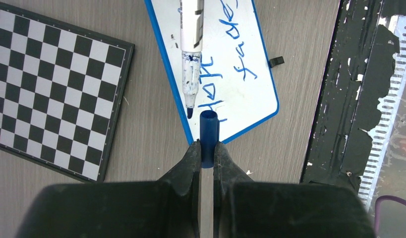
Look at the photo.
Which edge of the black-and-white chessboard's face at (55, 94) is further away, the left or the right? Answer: left
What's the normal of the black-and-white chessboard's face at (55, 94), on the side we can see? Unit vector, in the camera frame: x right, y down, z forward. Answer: [-0.18, 0.15, -0.97]
